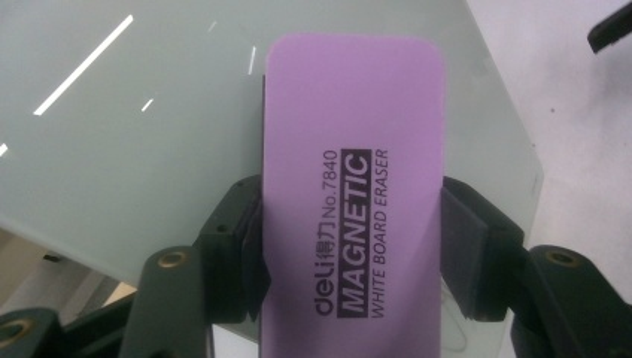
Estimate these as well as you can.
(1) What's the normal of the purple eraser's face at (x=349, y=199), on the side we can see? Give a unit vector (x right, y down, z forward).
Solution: [0.06, -0.06, -1.00]
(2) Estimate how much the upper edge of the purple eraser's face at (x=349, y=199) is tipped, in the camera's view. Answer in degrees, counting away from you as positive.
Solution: 0
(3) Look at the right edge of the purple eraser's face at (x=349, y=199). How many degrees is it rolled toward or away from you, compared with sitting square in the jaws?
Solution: 3° away
